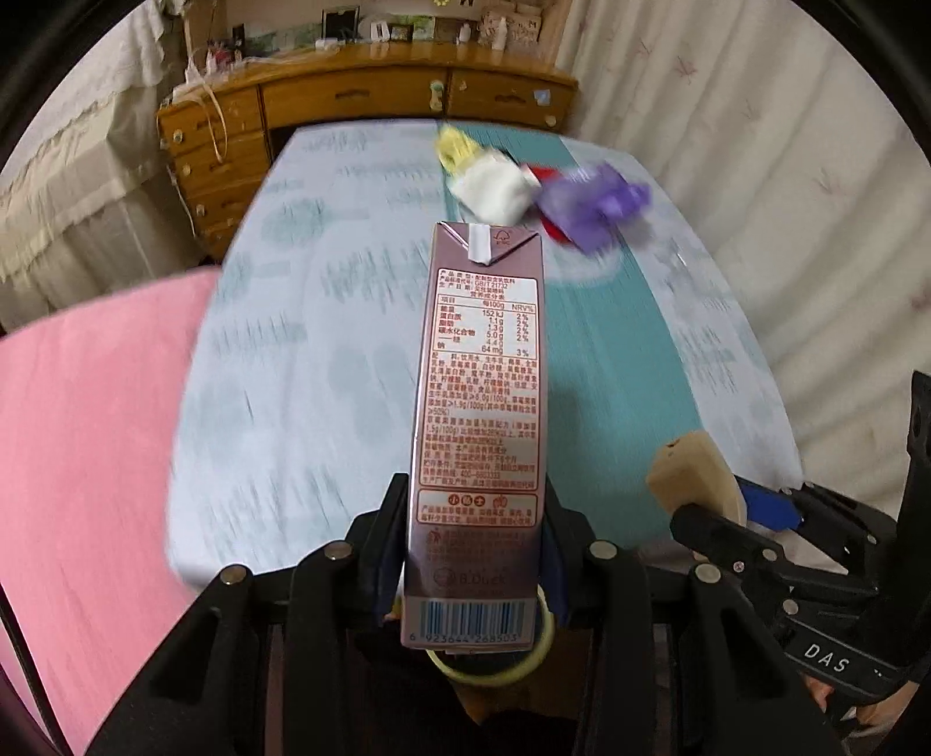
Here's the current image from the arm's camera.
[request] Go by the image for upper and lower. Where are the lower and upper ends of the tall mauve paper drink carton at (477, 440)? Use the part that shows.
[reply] (462, 654) and (487, 223)
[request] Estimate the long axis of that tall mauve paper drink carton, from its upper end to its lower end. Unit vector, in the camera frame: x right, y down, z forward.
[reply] (-0.06, 0.96, -0.28)
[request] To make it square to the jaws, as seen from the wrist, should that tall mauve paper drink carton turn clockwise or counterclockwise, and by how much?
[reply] turn it 4 degrees CCW
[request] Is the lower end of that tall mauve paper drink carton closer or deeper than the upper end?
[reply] closer
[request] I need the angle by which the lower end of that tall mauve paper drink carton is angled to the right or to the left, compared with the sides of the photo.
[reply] 3 degrees left
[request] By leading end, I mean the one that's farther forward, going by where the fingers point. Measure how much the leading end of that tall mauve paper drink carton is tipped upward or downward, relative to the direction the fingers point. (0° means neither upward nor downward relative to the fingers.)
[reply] 61 degrees up
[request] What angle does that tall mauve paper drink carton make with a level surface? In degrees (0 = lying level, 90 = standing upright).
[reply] 13 degrees
